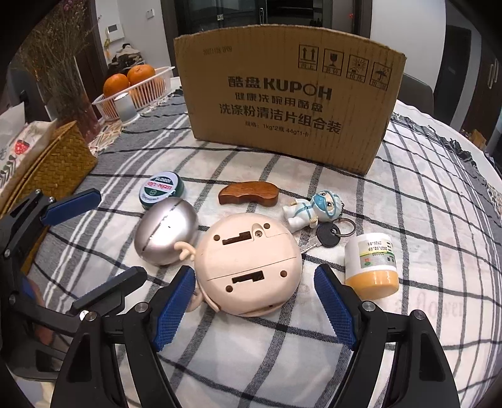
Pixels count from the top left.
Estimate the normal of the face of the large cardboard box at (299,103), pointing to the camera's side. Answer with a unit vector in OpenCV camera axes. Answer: x=-0.37, y=0.76, z=-0.53
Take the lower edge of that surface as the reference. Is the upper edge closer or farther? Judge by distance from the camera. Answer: closer
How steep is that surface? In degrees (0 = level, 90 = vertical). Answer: 88 deg
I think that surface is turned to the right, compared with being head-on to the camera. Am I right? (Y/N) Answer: N
